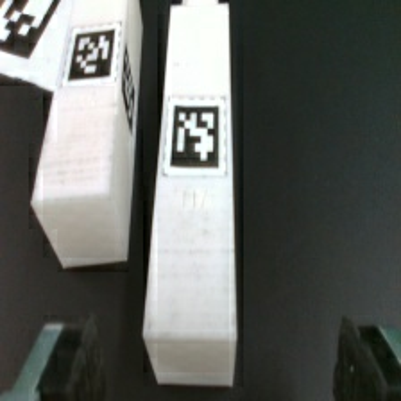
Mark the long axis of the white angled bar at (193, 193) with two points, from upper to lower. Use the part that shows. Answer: (198, 0) and (187, 385)
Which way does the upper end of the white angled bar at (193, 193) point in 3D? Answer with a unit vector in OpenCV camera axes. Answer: x=0.03, y=-0.81, z=0.59
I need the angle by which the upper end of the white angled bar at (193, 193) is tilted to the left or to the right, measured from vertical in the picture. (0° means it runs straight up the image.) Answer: Right by 2°.
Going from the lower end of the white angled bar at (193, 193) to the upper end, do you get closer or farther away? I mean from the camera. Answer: Farther away.
